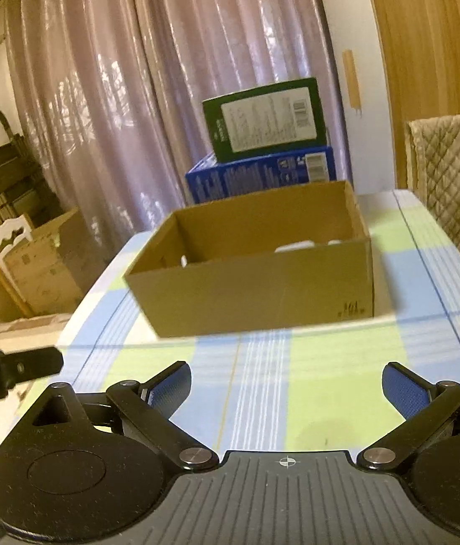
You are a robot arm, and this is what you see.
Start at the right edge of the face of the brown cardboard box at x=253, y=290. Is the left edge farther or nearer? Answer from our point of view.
Farther

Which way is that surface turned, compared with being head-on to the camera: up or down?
Down

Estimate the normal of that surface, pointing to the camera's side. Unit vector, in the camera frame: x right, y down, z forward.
x=-0.18, y=0.60, z=-0.78

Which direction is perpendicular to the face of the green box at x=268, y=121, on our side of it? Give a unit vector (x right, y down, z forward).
x=-0.22, y=0.59, z=-0.77

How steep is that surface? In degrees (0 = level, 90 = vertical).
89 deg

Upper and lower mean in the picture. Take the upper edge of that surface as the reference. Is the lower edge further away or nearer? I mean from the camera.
Further away

